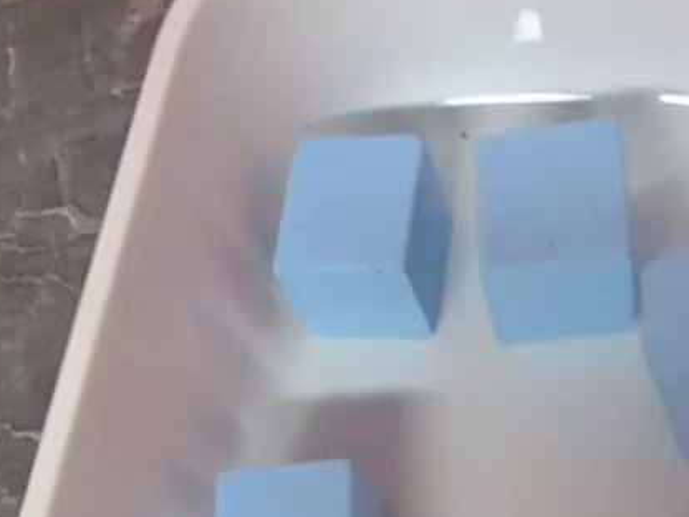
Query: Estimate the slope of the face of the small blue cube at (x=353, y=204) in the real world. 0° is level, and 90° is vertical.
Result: 1 degree.
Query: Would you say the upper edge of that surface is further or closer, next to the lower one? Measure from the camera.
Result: Further.
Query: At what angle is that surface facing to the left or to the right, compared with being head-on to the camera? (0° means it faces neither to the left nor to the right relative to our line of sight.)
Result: To the left by 18 degrees.
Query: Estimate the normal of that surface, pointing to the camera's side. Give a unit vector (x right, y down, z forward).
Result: (-0.28, -0.48, -0.83)
